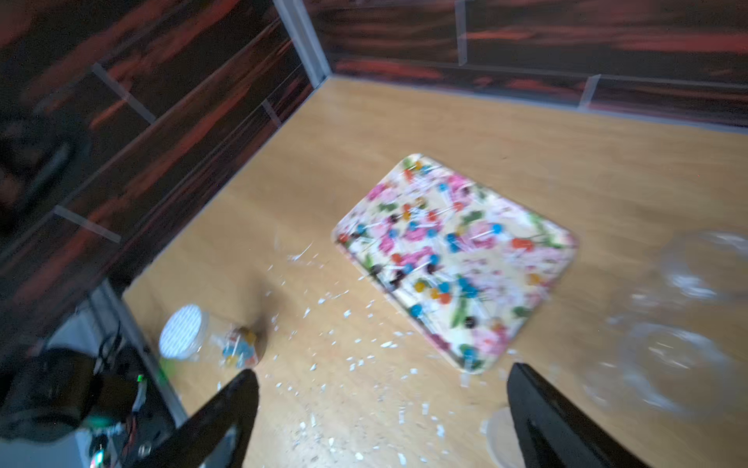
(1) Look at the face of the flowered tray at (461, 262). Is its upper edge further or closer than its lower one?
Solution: Further.
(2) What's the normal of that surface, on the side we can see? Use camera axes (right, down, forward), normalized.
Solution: [-0.30, -0.51, -0.80]
